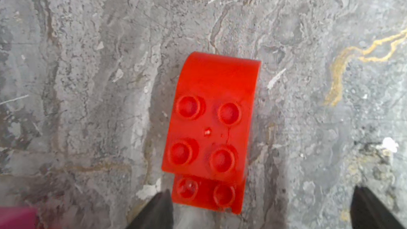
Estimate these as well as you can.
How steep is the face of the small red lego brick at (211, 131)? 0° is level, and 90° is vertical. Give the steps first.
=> Normal (right, down, forward): x=-0.23, y=0.06, z=-0.97
Up: x=-0.23, y=0.01, z=-0.97
Result: 2°
